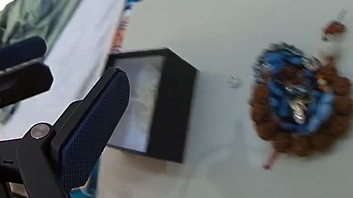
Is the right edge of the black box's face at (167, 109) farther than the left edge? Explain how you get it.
Normal (right, down, forward): (0.77, -0.01, -0.64)
Result: yes
